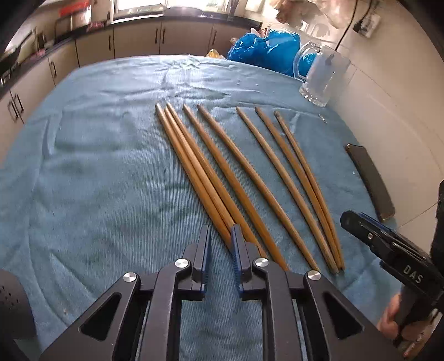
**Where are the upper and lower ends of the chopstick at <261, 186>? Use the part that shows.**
<198, 105> and <317, 271>

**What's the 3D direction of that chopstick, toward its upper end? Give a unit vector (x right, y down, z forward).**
x=-0.51, y=-0.78, z=0.36

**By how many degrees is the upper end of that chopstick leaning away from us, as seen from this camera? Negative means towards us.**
17

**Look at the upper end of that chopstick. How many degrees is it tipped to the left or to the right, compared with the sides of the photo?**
36° left

